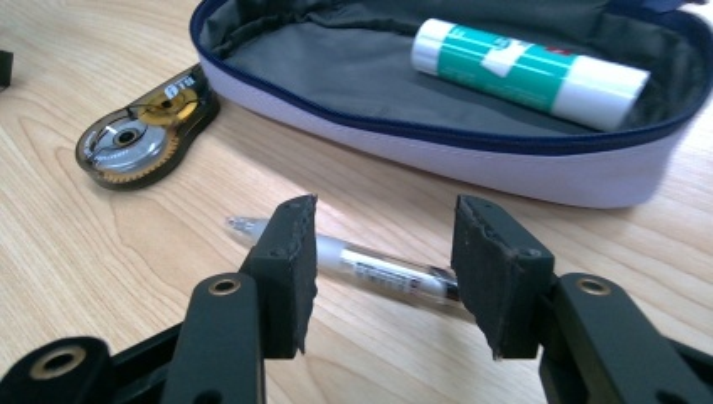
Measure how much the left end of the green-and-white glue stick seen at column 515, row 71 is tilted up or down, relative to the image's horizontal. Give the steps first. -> Ends: left column 414, row 38; right column 632, row 109
Result: 18 degrees up.
